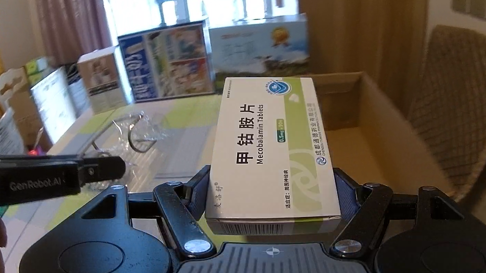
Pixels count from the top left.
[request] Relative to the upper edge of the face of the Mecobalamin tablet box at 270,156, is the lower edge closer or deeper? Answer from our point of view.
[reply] Closer
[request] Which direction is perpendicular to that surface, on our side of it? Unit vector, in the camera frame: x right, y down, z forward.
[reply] [-0.08, -0.65, -0.75]
